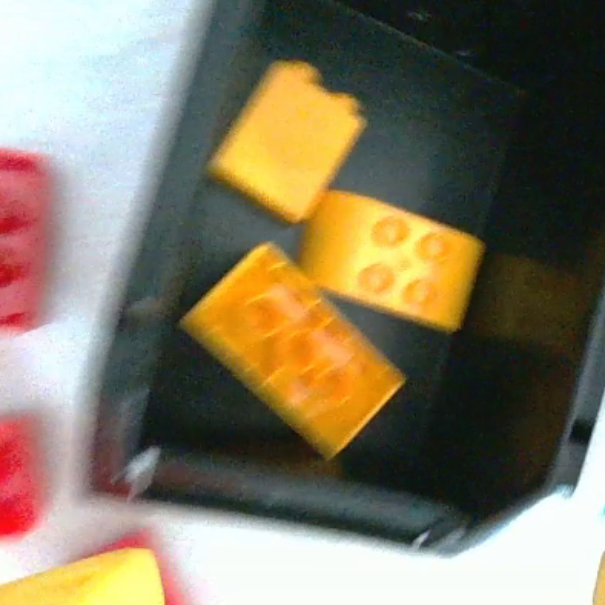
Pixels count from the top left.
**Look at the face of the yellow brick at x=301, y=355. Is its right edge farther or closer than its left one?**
Farther

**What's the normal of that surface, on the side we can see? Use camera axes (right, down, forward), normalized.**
[0.15, 0.06, -0.99]

